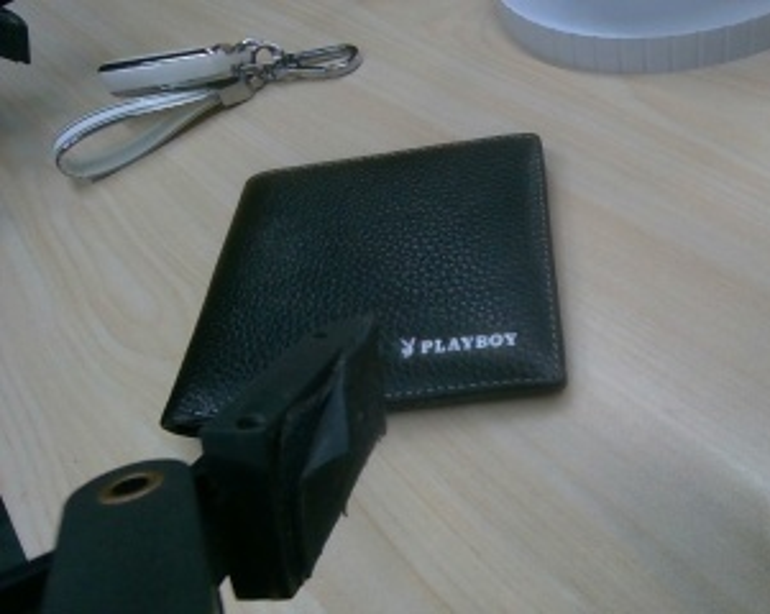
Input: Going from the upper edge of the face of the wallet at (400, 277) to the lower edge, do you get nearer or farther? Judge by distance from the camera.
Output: Nearer.
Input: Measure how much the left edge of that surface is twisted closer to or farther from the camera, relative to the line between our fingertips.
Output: 9 degrees farther.
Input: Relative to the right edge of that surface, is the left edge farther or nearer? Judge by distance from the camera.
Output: Farther.
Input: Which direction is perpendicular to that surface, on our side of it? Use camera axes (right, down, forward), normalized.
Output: (-0.36, -0.54, -0.76)
